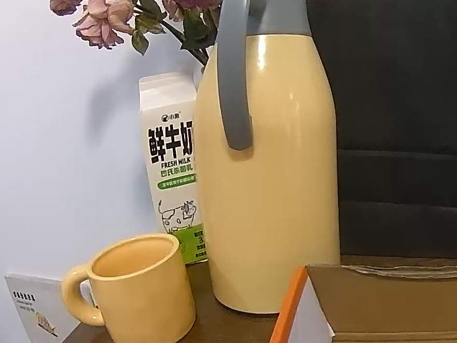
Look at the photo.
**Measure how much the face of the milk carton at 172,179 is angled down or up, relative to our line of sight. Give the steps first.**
Normal (right, down, forward): x=0.17, y=0.15, z=-0.97
Result: 10° down

